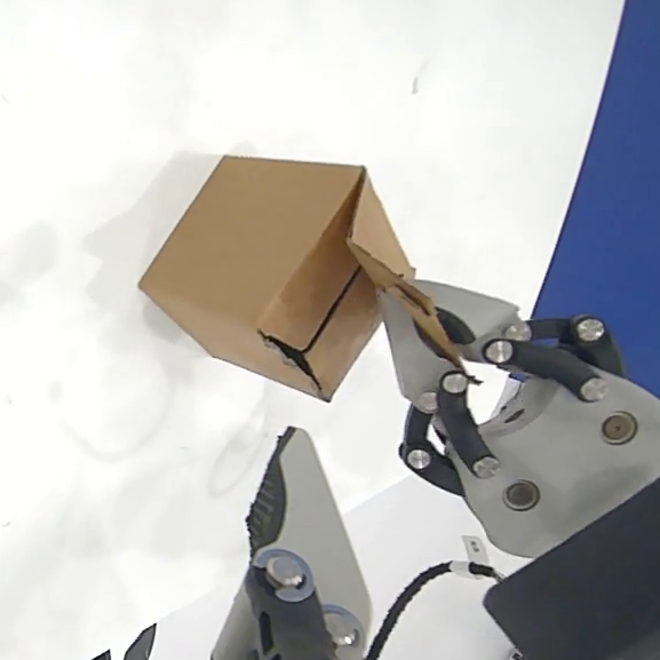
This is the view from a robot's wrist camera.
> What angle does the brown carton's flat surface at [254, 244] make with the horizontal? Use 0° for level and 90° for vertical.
89 degrees.
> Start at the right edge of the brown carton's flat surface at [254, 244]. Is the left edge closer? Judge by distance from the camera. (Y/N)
N
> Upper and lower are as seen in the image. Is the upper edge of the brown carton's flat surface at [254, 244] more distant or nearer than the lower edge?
More distant.
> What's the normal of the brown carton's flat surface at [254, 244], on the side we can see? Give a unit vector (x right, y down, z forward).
[-0.34, -0.47, -0.82]
